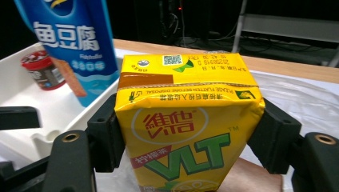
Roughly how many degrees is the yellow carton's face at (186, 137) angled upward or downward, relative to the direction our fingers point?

down by 22°

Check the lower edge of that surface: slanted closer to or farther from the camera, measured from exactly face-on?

farther

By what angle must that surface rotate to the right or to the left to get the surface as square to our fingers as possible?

turn it left by 2°

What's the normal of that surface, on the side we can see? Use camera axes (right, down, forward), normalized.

x=0.04, y=0.64, z=-0.77

